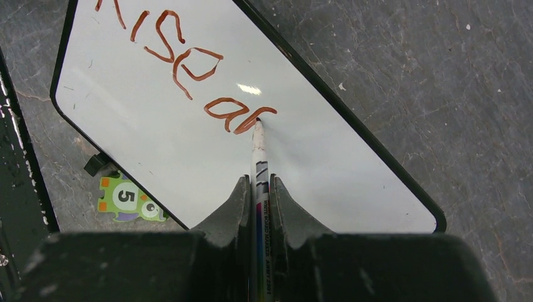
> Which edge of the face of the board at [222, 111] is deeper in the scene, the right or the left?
left
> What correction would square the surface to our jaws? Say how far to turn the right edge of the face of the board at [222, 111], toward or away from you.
turn it away from me by 21°
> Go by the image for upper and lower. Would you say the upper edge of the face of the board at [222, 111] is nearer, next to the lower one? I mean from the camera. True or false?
true
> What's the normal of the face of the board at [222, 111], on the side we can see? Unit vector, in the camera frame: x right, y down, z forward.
[-0.35, 0.49, -0.80]
